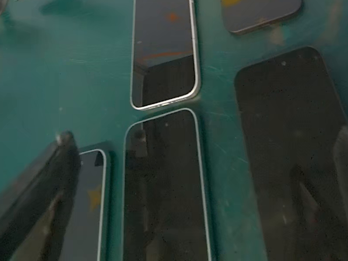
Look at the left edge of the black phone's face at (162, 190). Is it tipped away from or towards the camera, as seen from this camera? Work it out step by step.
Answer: Normal (right, down, forward): (-0.53, -0.12, -0.84)
Result: away
